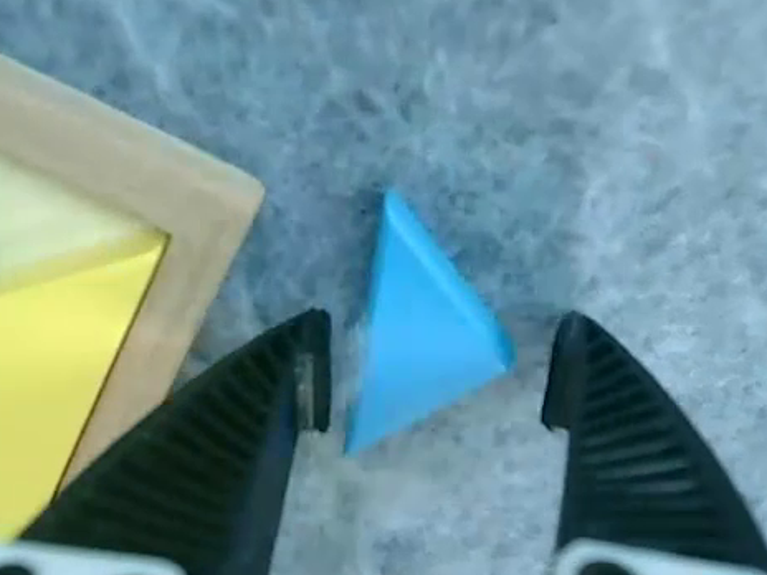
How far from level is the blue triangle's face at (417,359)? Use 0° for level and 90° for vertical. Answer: 4°
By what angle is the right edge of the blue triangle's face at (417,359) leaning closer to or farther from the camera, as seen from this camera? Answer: 2° closer
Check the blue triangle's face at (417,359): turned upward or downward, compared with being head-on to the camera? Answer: down
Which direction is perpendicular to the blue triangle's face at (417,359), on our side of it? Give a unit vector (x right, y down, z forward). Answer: [-0.07, 0.55, -0.83]
